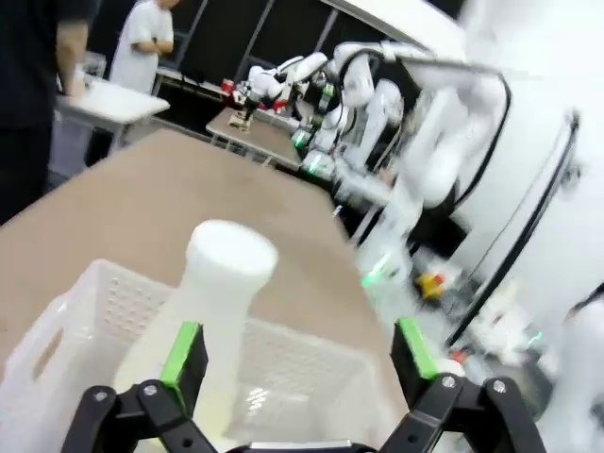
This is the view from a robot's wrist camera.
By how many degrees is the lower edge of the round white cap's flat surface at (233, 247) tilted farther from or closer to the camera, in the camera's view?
56° closer
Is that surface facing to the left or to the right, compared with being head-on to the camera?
Right
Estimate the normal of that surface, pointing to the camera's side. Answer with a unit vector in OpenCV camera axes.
[0.40, -0.82, -0.42]
